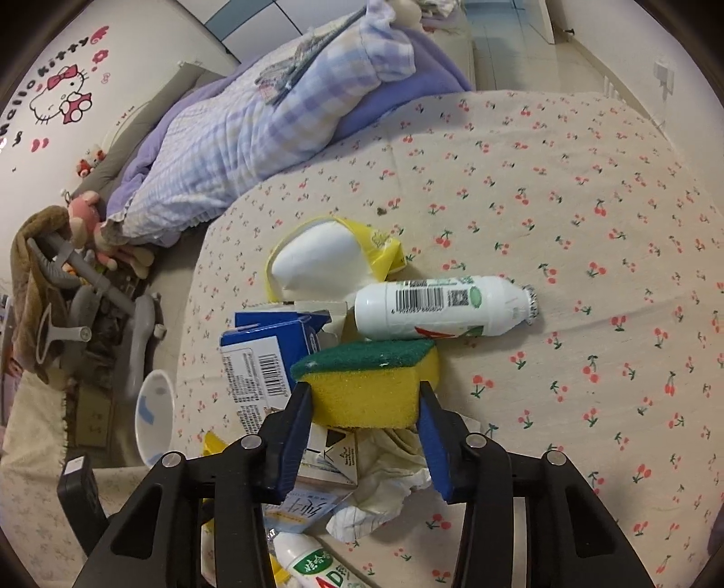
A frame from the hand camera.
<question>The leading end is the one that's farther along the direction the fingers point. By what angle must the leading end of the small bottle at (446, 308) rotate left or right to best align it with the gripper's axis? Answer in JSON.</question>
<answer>{"turn": "right", "degrees": 70}</answer>
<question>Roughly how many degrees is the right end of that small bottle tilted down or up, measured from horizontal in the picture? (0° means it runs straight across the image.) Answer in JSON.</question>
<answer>{"direction": "up", "degrees": 4}</answer>
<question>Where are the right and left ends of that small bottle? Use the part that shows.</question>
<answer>(537, 302) and (355, 315)</answer>
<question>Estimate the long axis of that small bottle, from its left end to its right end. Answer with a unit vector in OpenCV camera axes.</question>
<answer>[0.93, -0.10, -0.36]</answer>
